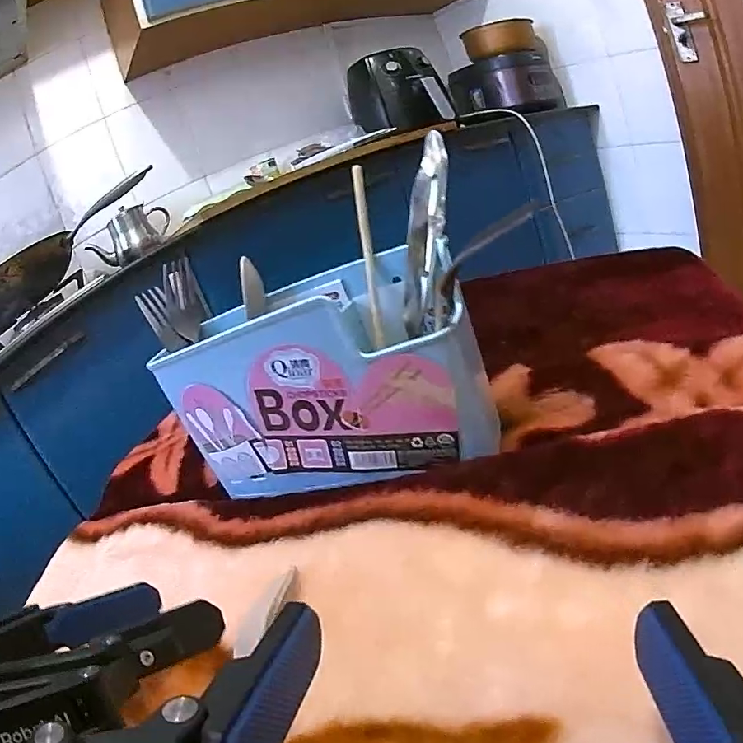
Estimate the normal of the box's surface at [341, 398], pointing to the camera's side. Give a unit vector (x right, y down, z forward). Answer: (-0.23, 0.45, -0.86)
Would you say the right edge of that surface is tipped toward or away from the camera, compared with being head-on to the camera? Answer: Toward
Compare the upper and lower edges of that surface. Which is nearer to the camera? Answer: Upper
